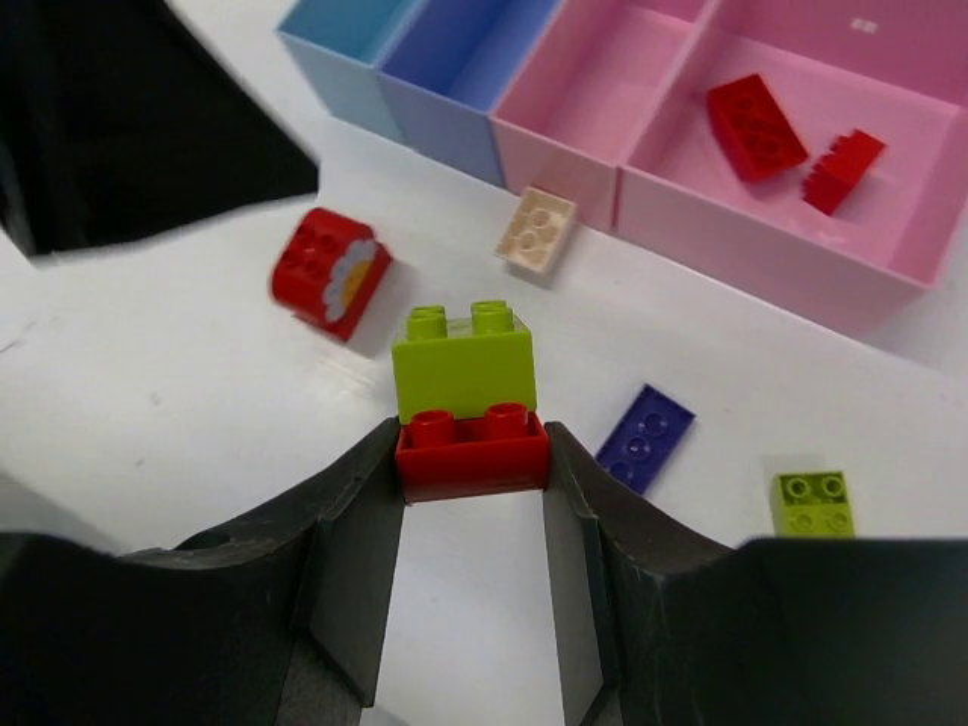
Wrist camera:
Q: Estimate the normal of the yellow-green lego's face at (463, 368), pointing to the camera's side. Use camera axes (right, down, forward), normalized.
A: x=0.05, y=0.17, z=-0.98
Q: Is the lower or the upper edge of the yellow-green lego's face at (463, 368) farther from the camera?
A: the lower edge
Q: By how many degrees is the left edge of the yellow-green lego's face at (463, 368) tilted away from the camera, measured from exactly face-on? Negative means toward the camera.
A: -1
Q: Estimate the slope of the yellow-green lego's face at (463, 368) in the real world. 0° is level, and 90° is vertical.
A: 28°
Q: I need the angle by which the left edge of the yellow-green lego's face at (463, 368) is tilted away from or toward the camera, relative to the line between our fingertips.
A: toward the camera by 5°
